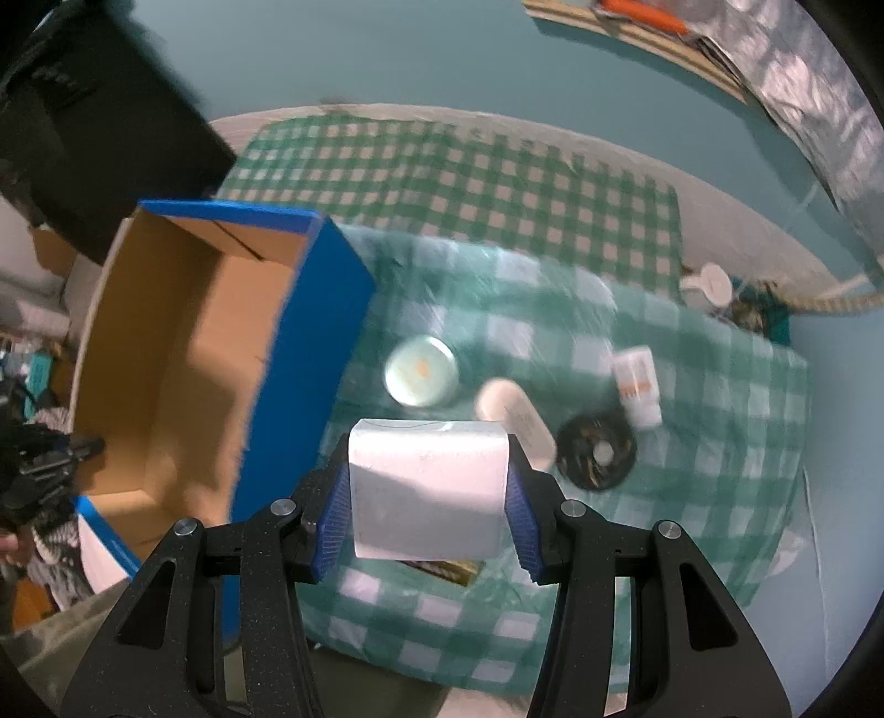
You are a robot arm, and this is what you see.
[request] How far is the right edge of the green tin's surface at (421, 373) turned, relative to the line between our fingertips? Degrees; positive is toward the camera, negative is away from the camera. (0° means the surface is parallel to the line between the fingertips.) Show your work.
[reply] Normal (right, down, forward): [-0.04, -0.16, -0.99]
Line between the fingertips: [1.00, 0.00, 0.04]
Result: 5
